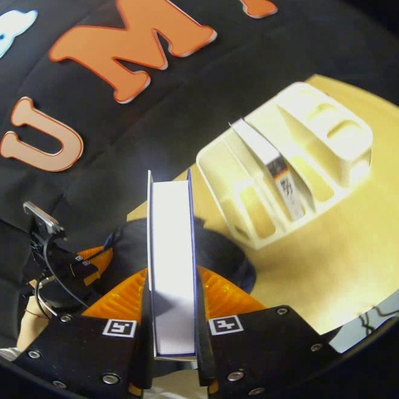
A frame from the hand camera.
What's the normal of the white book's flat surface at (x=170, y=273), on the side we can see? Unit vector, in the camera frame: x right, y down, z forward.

(0.08, -0.40, -0.91)

